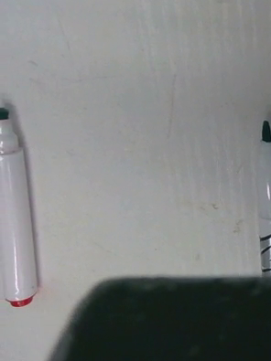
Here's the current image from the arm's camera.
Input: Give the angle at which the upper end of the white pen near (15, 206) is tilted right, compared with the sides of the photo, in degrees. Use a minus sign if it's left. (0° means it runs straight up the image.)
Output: -4
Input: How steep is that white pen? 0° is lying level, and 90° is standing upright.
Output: 2 degrees.
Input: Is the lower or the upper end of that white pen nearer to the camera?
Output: Upper.
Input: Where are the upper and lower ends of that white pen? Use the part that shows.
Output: (8, 108) and (21, 306)
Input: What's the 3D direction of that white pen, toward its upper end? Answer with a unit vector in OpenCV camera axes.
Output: [0.03, -0.88, -0.48]
